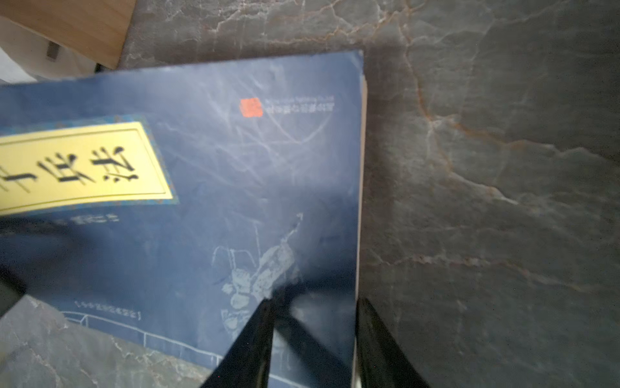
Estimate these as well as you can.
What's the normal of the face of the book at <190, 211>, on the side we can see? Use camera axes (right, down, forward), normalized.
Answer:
[-0.20, 0.27, -0.94]
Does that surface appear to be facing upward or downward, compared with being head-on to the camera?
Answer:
Down.
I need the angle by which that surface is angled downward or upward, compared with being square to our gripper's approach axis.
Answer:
Up by 12 degrees.
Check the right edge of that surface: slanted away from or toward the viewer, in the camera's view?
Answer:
Toward.
